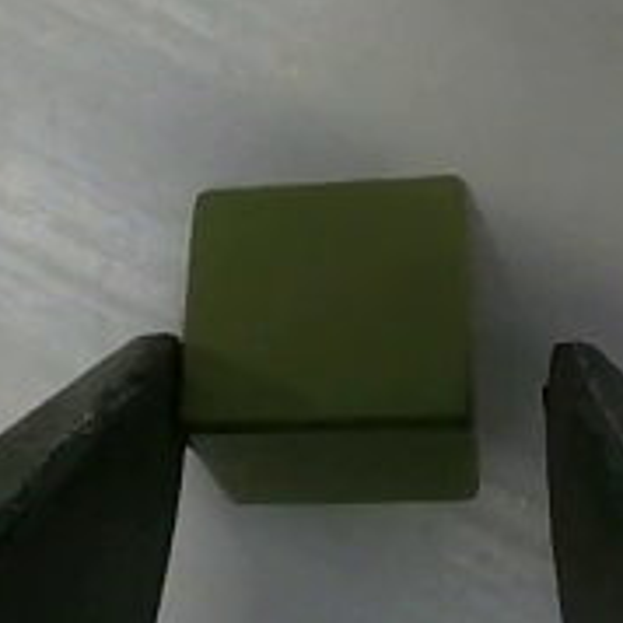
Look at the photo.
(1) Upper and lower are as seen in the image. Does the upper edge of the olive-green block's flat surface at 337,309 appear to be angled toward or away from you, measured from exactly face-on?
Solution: away
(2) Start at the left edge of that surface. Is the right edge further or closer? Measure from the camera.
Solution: closer
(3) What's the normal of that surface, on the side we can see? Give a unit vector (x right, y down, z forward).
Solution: x=-0.16, y=-0.26, z=-0.95
